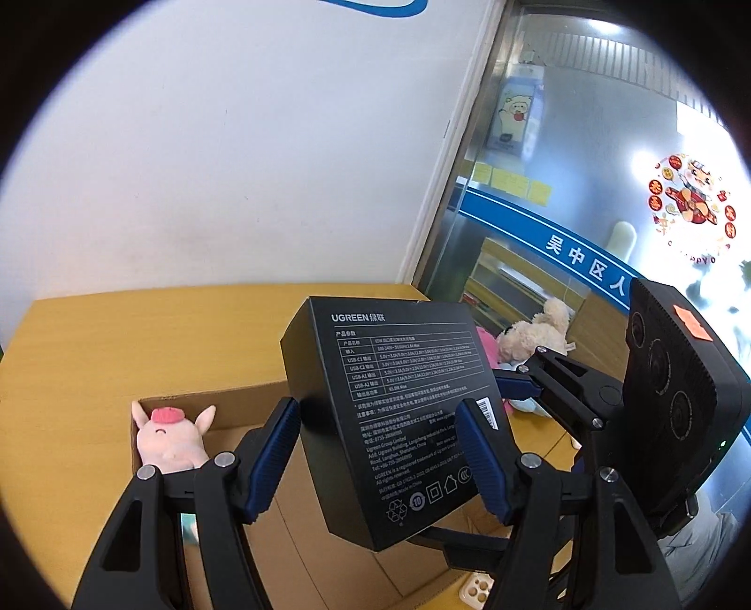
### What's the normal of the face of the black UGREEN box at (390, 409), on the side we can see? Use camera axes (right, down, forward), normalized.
[0.47, -0.45, -0.76]

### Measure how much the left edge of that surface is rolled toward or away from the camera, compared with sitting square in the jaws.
Toward by 28 degrees.

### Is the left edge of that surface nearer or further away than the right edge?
Nearer.

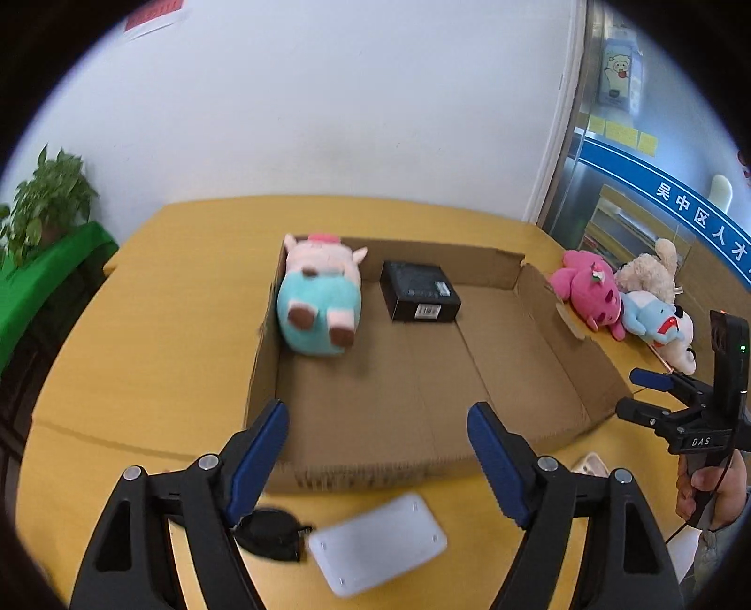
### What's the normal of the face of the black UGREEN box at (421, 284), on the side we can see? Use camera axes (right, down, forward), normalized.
[0.18, -0.77, -0.62]

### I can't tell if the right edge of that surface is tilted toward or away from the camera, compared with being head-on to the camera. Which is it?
Away.

